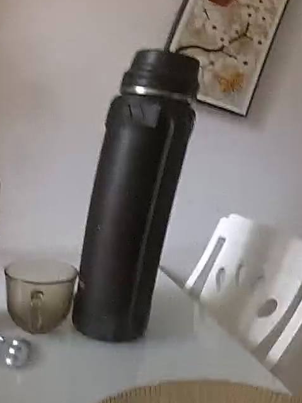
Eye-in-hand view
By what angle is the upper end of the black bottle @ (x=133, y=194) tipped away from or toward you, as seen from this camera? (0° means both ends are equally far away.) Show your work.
Ends: upper (x=174, y=52); lower (x=107, y=341)
Axis, lower to upper (right, down, forward): [0.21, -0.98, -0.08]
Result: 4 deg toward
